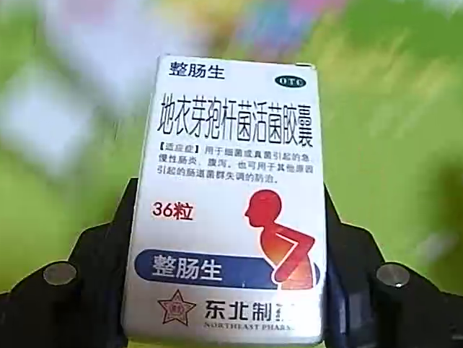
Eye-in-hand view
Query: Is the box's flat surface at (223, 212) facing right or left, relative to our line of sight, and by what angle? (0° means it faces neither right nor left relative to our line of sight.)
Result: Right by 3°.
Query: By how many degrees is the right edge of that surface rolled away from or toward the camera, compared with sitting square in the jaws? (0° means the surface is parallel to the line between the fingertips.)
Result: Away from the camera by 2°.
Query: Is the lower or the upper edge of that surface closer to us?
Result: The lower edge.
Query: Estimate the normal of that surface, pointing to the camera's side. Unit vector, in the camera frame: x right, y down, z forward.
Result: [0.07, -0.37, -0.92]
